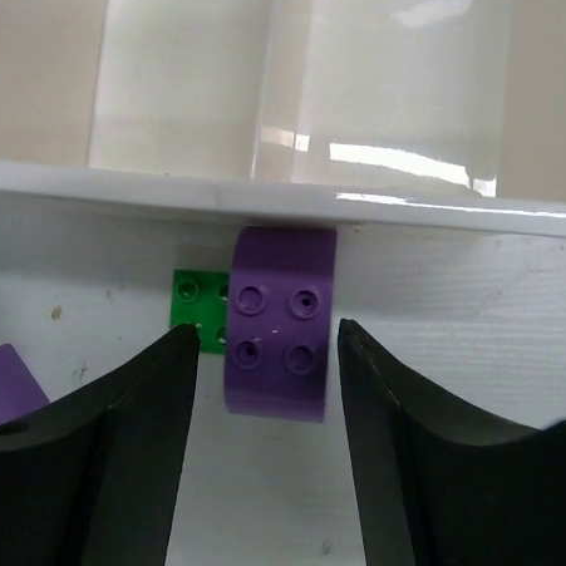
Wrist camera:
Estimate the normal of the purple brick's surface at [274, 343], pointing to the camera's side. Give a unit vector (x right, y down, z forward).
[-0.12, -0.02, -0.99]
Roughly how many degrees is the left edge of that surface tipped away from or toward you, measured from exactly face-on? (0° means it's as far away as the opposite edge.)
Away by 8°
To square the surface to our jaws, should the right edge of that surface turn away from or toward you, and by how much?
Turn it away from me by 6°
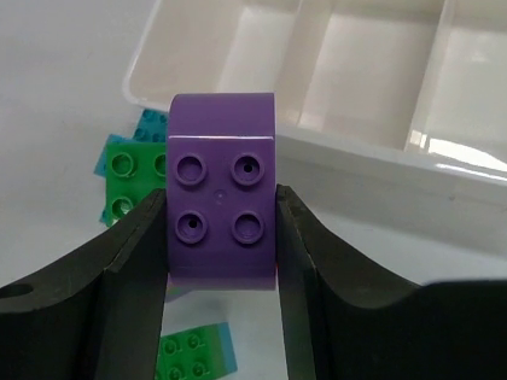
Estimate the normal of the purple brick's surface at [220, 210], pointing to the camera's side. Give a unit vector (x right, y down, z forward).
[0.02, 0.15, -0.99]
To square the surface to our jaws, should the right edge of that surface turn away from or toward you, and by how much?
0°
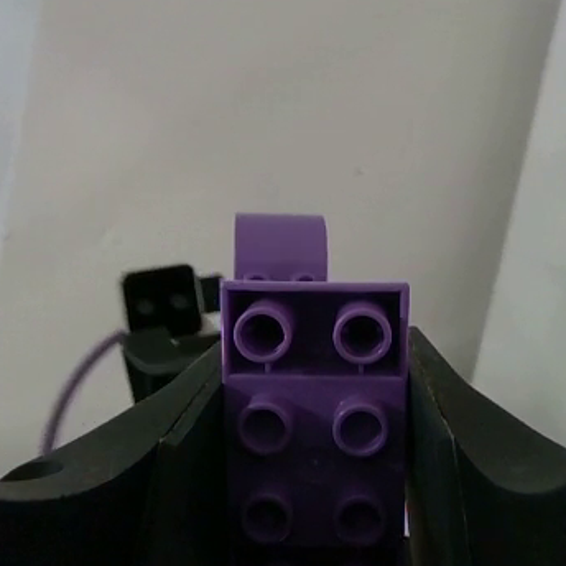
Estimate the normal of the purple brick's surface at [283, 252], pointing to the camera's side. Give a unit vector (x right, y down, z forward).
[-0.12, -0.26, -0.96]
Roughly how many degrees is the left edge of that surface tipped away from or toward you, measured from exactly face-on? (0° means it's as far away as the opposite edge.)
Away by 7°
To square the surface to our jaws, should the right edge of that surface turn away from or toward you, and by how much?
Turn it away from me by 1°
